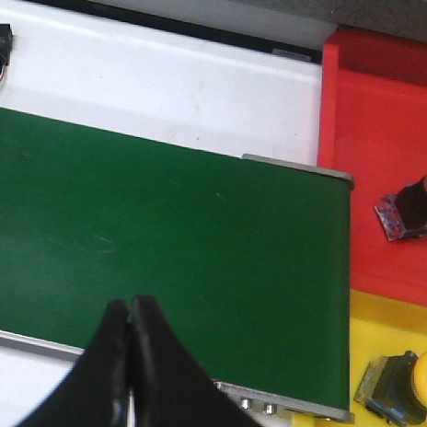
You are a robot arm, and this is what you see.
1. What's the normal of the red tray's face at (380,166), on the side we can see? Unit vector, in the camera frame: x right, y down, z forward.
x=0.22, y=-0.42, z=-0.88
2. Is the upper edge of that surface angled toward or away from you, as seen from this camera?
Away
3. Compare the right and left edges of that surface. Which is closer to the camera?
Left
